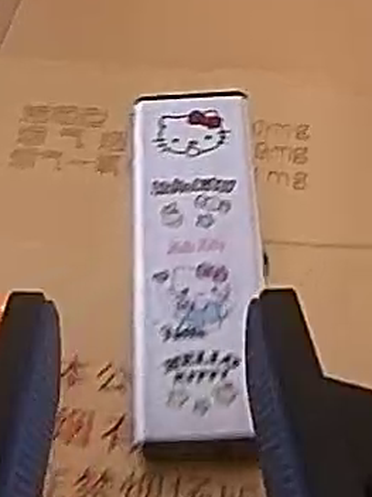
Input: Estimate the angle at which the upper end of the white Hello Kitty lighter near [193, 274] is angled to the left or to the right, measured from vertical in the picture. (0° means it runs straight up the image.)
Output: To the right by 1°
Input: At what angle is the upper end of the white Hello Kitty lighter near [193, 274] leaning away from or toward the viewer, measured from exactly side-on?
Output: Away from the viewer by 29°
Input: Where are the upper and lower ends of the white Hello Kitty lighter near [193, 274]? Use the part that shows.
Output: [196, 93] and [189, 454]
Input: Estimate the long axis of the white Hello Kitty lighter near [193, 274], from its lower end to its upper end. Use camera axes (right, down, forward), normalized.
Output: x=0.02, y=-0.87, z=0.49
